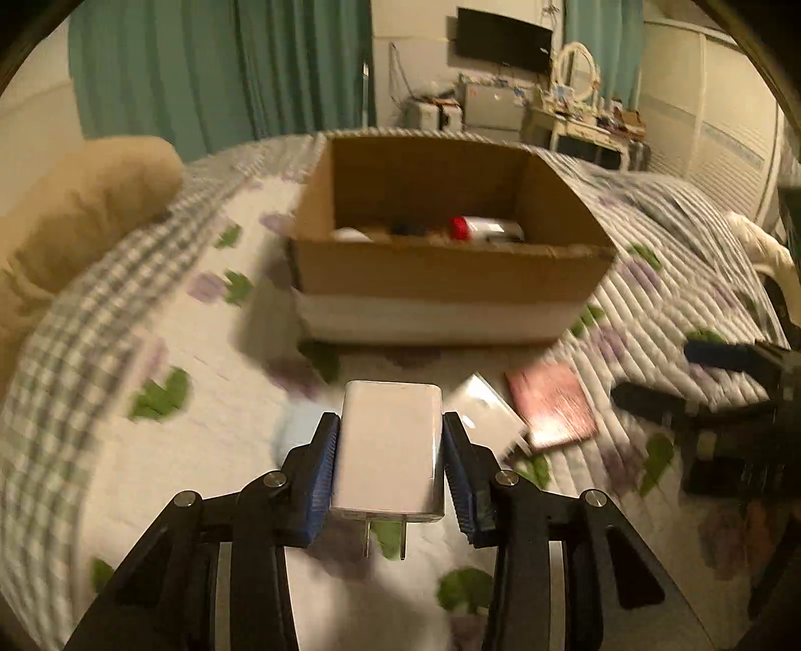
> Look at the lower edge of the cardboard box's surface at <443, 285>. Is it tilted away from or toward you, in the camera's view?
Away.
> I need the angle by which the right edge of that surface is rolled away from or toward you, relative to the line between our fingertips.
Away by 2 degrees.
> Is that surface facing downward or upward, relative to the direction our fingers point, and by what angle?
Down by 39 degrees.
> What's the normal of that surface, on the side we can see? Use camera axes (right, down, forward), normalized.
x=0.06, y=0.78, z=-0.62
